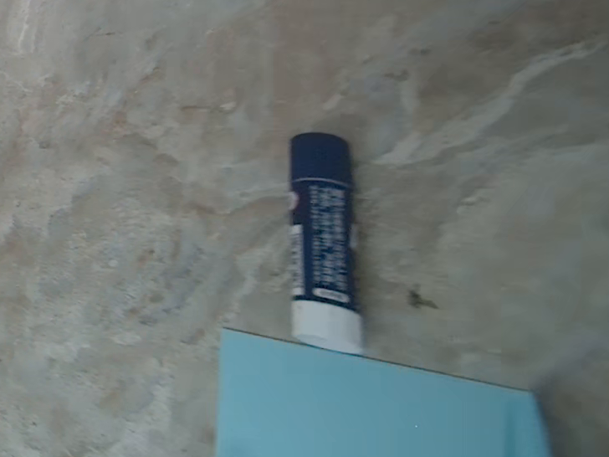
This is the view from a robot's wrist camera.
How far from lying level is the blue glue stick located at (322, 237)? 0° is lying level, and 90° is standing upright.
0 degrees.
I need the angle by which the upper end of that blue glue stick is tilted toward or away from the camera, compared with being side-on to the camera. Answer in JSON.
{"direction": "away", "degrees": 18}
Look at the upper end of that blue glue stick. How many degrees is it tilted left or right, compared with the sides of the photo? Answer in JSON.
{"direction": "left", "degrees": 2}
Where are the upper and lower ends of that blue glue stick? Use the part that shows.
(318, 132) and (327, 349)
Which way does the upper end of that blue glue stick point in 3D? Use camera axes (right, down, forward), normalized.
(0.06, -0.95, 0.32)
